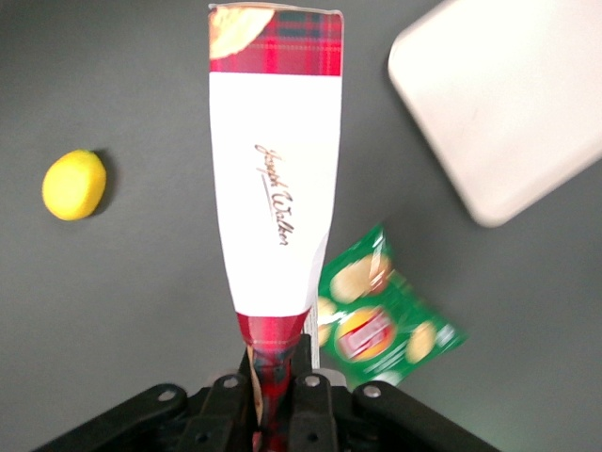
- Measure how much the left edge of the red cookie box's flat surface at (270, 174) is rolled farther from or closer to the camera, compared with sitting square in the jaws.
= 6 degrees closer.
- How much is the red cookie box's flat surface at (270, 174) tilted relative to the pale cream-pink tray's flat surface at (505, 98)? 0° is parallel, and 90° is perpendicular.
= 7 degrees.
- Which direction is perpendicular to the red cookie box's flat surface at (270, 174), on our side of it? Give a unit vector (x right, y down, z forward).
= [0.10, 0.14, -0.98]
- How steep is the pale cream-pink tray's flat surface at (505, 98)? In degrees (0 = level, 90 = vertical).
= 4 degrees.
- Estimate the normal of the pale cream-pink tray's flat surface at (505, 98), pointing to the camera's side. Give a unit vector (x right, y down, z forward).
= [-0.01, 0.20, -0.98]
